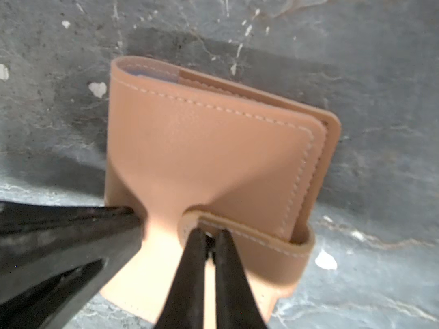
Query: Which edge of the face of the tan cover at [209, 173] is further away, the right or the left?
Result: left
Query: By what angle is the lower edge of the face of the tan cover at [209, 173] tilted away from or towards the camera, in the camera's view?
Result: away by 34 degrees
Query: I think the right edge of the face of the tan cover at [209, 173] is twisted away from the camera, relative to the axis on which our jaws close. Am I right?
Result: no
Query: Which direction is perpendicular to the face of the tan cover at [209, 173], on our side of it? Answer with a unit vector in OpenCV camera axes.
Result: [-0.25, 0.51, -0.82]
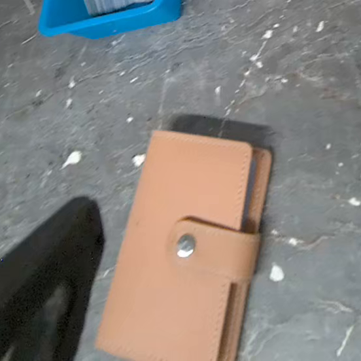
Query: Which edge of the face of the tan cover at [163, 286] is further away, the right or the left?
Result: left
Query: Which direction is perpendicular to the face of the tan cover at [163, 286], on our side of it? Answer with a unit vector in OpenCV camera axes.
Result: [-0.50, -0.03, -0.86]
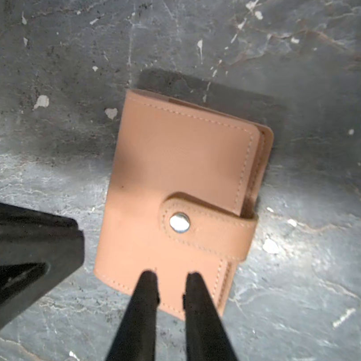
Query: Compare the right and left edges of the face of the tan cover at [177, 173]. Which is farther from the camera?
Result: left
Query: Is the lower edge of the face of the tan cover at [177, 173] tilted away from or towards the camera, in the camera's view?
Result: away
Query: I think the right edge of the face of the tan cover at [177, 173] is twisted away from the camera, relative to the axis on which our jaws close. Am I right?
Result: no
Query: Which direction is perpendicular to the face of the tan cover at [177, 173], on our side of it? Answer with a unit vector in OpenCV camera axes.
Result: [-0.32, 0.30, -0.90]
